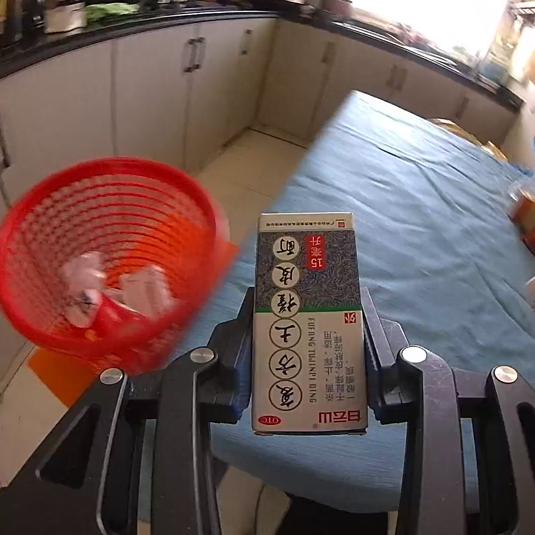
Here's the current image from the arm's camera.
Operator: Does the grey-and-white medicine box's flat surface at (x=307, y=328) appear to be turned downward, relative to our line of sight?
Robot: no
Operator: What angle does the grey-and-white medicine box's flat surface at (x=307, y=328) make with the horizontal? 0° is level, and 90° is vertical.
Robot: 25°
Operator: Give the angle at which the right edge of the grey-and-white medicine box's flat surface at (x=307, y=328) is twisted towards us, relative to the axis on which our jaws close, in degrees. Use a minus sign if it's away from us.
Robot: 1
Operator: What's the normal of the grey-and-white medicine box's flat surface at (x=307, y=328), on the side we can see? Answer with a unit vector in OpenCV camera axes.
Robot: [-0.13, -0.35, -0.93]
